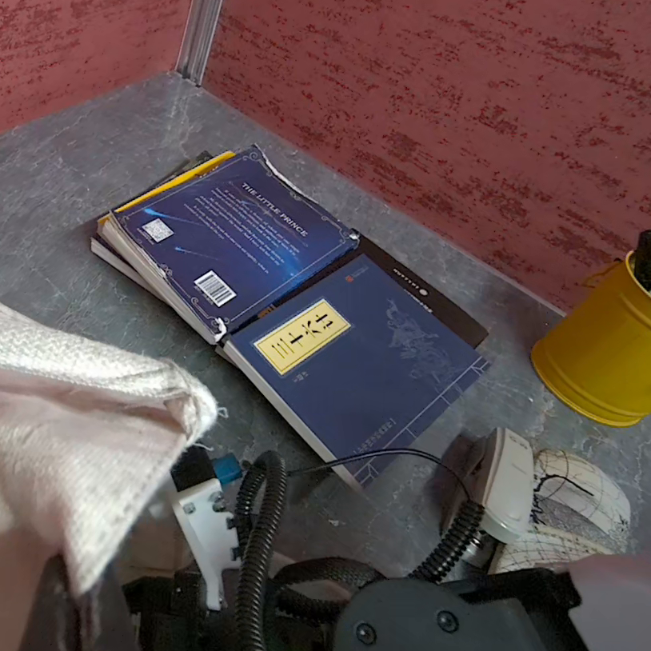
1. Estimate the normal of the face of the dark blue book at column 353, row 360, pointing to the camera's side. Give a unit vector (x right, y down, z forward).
[0.44, -0.59, -0.68]
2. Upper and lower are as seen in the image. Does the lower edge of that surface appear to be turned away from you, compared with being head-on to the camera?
nope
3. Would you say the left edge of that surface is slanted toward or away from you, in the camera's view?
toward me
